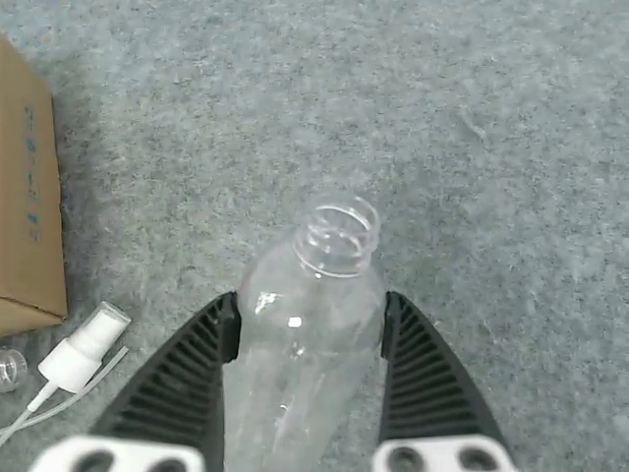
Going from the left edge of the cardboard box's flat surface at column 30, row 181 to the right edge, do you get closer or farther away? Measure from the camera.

Farther away.

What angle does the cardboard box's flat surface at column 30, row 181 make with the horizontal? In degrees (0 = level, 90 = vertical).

88°.

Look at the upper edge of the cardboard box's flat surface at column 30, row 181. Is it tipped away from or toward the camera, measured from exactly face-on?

Away from the camera.

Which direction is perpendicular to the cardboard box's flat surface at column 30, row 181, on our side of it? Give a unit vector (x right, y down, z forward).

x=0.96, y=-0.26, z=0.10

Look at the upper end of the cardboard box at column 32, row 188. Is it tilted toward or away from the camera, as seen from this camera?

Away from the camera.

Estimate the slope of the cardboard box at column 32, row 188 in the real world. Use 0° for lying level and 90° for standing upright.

0°.

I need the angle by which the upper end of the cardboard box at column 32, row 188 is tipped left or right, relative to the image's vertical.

3° left.

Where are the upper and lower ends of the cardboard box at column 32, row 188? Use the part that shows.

column 26, row 38 and column 41, row 330

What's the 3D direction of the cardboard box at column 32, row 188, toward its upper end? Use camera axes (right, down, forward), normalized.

x=-0.28, y=-0.89, z=0.36

